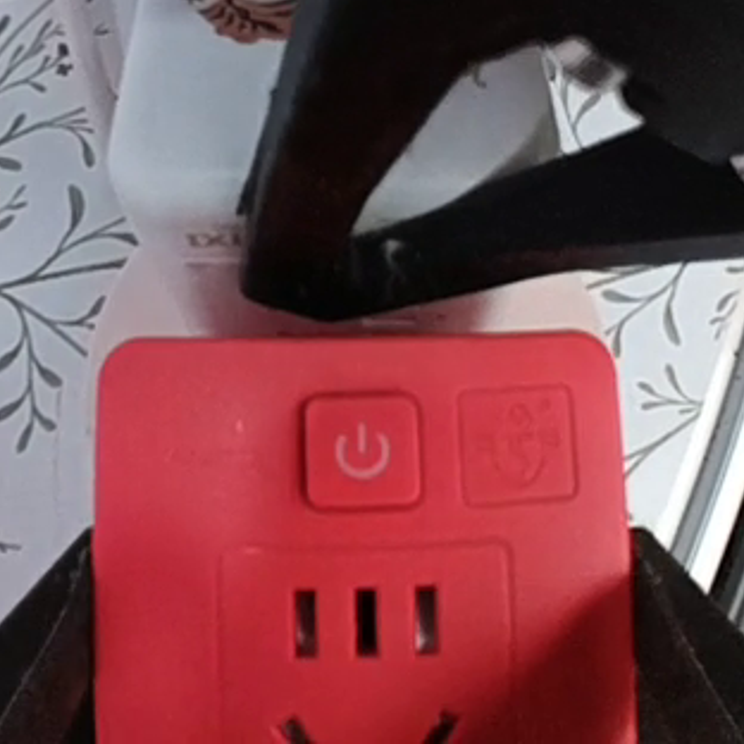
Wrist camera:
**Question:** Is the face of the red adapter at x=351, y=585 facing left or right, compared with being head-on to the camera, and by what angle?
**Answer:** 3° right

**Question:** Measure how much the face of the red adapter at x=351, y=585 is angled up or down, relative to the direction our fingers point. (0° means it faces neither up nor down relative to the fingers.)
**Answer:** 44° up

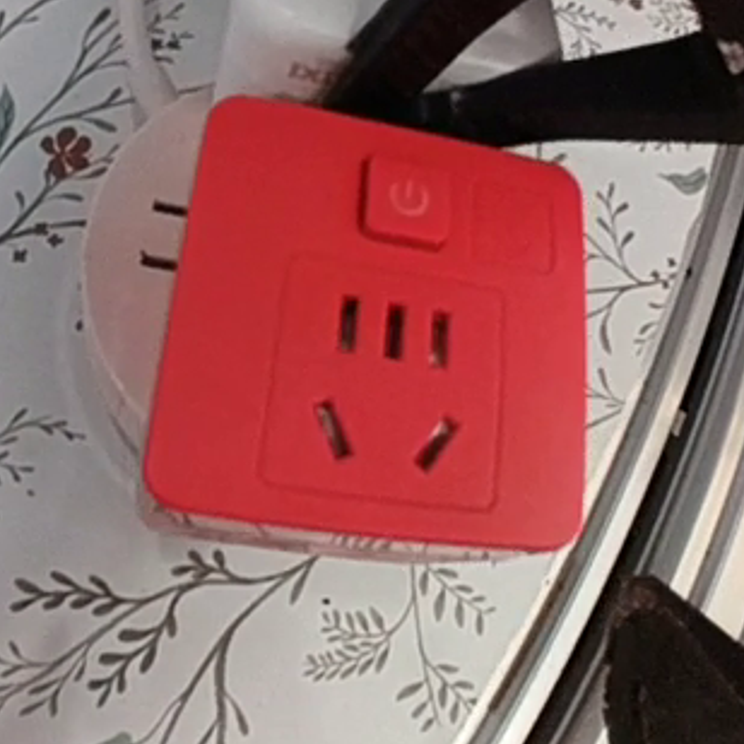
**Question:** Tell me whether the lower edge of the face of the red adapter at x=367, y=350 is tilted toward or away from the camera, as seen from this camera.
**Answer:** toward

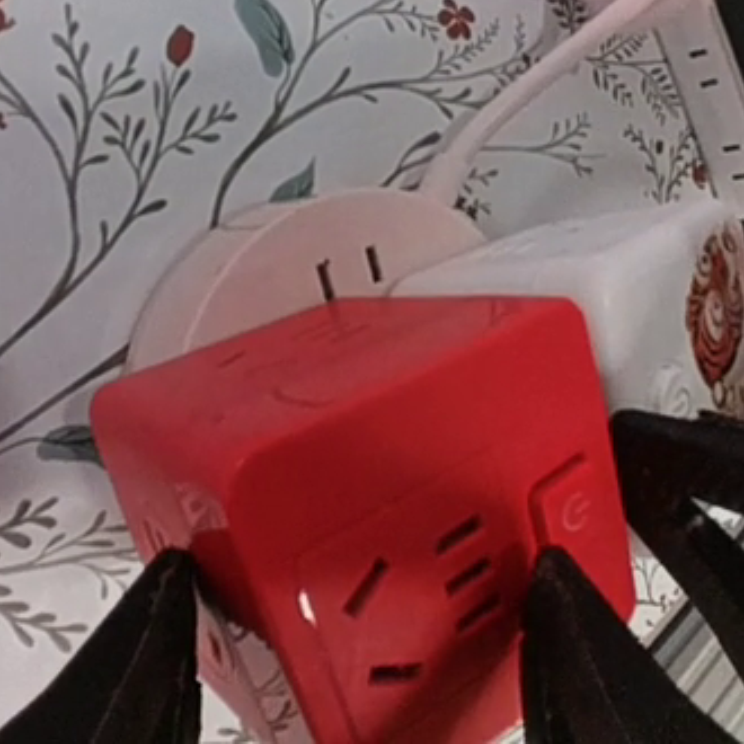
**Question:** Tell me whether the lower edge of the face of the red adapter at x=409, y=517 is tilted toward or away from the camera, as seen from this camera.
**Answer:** away

